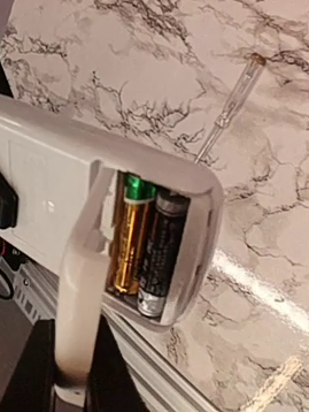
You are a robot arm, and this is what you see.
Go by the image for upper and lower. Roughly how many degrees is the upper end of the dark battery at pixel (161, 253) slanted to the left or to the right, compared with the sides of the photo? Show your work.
Ends: upper (174, 190); lower (147, 316)
Result: To the right by 12°
